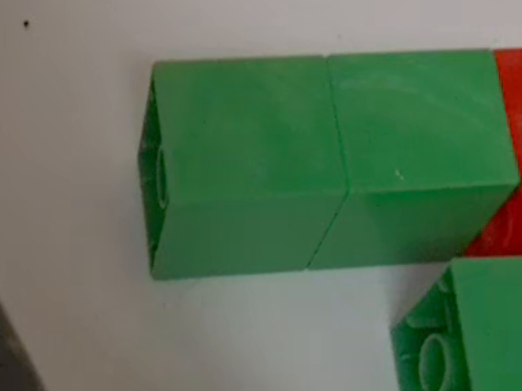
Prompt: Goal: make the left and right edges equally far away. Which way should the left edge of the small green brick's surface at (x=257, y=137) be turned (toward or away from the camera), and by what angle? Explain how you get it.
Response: Normal (right, down, forward): [0.26, -0.53, -0.81]
Result: Turn it away from the camera by 18°.

